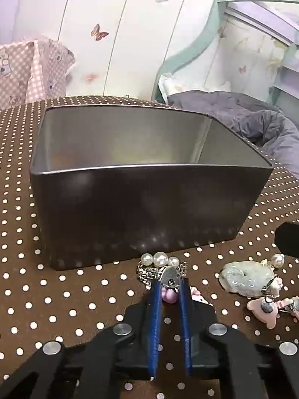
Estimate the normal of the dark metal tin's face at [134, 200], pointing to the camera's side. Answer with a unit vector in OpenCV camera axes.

x=0.31, y=0.62, z=-0.72

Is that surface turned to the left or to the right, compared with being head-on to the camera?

Right.

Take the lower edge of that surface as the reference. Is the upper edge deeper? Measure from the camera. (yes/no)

No.

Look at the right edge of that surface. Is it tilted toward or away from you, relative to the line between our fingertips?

Away.

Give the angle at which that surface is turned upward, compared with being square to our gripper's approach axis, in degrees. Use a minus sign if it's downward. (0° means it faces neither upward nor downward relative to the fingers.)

-34

